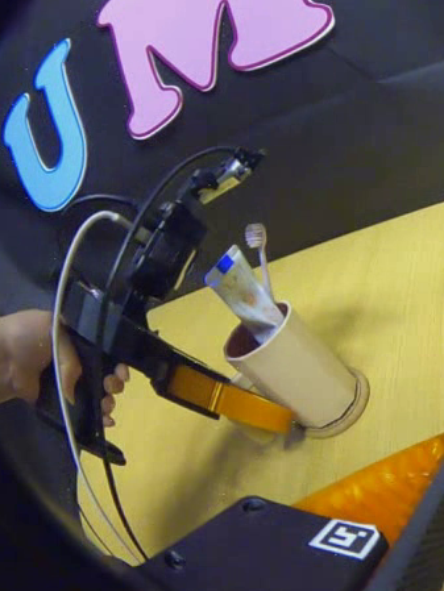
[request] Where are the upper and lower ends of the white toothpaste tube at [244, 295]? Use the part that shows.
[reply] [217, 254] and [273, 334]
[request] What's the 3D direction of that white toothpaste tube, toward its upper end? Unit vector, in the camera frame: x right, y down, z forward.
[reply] [-0.55, -0.77, -0.33]
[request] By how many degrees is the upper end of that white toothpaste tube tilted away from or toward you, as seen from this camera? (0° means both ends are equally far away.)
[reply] toward me by 21 degrees
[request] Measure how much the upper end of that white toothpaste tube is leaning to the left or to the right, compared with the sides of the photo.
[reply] to the left by 35 degrees
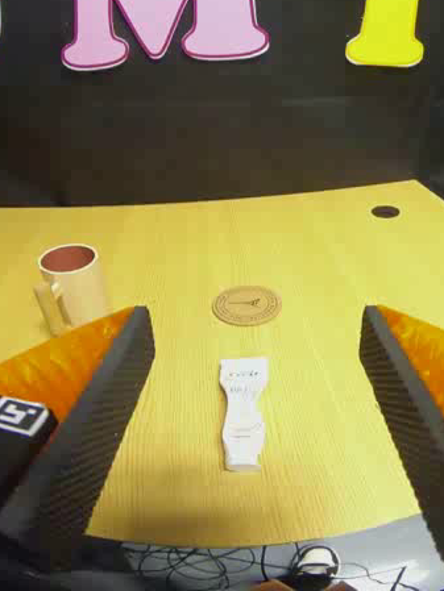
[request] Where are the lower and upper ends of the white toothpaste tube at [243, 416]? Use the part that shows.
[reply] [242, 473] and [244, 357]
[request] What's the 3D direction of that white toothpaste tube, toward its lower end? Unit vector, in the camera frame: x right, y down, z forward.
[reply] [-0.05, 0.58, -0.81]
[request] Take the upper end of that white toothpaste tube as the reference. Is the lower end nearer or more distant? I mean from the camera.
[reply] nearer
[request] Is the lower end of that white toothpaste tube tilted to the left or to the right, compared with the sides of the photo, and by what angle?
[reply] to the left by 1 degree
